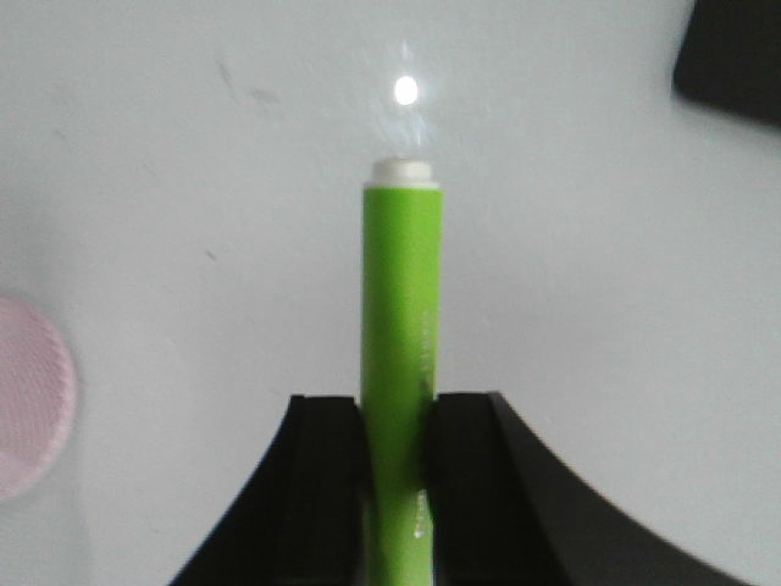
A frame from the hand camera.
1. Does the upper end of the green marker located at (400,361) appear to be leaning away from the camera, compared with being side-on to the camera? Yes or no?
no
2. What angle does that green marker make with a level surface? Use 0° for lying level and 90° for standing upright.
19°
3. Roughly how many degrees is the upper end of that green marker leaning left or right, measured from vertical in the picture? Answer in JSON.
{"direction": "right", "degrees": 1}
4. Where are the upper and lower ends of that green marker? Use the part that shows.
(403,159) and (397,585)
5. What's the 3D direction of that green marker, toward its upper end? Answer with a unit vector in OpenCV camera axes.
[0.01, -0.98, -0.18]
